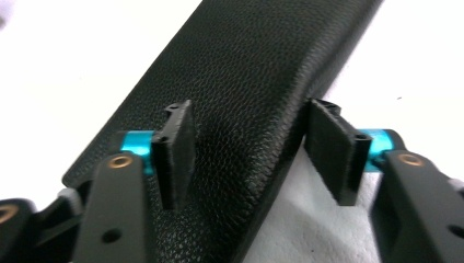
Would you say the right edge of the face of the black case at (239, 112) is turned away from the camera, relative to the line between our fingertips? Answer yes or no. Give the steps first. Normal (right, down, forward): [-0.32, -0.39, -0.86]
Line between the fingertips: [1.00, 0.01, 0.01]
Result: No
